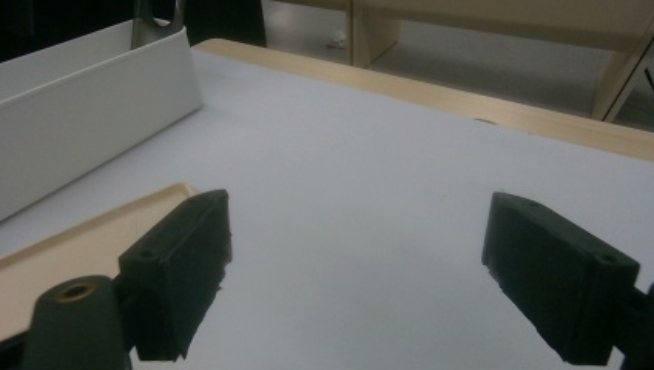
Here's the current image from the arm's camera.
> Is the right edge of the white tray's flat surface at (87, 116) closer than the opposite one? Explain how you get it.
Normal (right, down, forward): x=0.81, y=0.39, z=-0.44
Result: no
